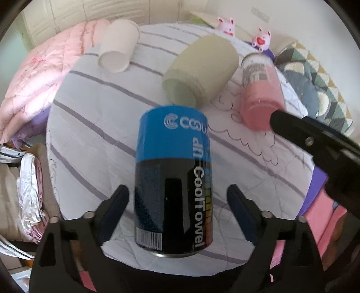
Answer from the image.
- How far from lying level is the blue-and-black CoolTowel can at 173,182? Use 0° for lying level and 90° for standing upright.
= 2 degrees
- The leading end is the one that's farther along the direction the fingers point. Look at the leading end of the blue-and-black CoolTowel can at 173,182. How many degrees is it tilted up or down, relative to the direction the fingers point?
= Up by 56 degrees
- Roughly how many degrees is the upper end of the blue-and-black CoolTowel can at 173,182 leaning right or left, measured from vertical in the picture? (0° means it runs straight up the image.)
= 0 degrees
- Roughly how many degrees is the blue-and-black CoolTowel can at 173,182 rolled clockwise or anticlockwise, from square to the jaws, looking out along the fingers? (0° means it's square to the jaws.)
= Anticlockwise by 1 degree
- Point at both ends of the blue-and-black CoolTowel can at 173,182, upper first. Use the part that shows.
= 173,106 and 174,257
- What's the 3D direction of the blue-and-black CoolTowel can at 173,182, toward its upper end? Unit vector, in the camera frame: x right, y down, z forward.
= [-0.01, -0.94, 0.33]
